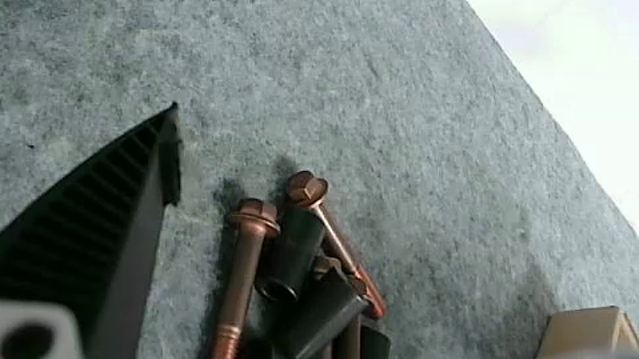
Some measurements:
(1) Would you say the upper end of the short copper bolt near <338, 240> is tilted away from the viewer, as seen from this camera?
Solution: No.
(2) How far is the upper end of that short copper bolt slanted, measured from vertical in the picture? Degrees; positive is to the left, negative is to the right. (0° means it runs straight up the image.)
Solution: 32
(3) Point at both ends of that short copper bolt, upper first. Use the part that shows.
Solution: <296, 172> and <384, 314>
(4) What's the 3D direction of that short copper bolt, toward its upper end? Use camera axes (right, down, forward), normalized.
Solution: x=-0.45, y=-0.74, z=-0.50
